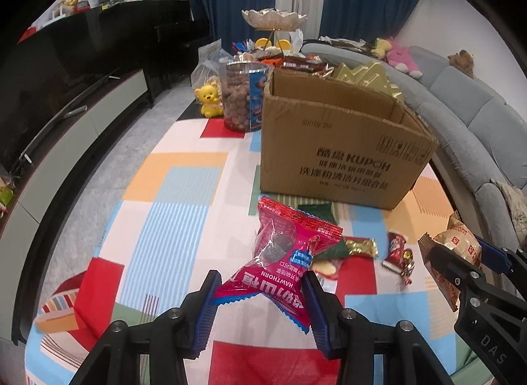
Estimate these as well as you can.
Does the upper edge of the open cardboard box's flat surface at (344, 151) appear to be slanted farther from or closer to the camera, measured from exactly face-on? closer
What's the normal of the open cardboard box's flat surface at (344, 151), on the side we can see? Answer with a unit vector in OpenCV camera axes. x=-0.11, y=0.74, z=-0.66
